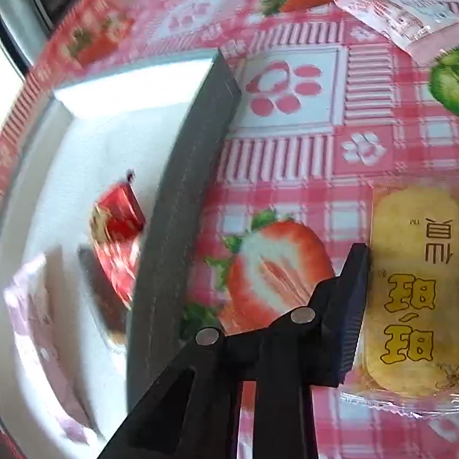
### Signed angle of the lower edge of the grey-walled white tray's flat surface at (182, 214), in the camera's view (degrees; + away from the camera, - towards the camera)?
7

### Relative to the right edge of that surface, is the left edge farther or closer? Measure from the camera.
closer

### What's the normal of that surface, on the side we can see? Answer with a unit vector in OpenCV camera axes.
(0.87, 0.07, -0.48)

